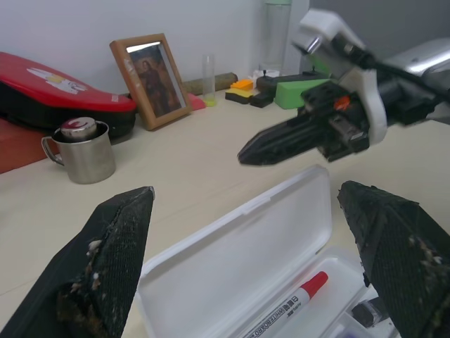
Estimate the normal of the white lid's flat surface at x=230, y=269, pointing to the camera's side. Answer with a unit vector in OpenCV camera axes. (0.62, 0.20, -0.76)
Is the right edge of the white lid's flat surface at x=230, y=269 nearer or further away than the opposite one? Further away.
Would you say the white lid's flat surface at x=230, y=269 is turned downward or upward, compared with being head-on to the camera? Downward.
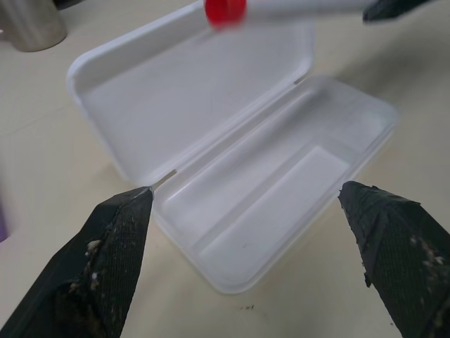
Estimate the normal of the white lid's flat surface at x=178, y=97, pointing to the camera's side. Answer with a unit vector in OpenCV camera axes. (0.67, 0.39, -0.64)
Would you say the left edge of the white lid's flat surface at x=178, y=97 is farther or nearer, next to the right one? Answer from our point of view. Nearer.
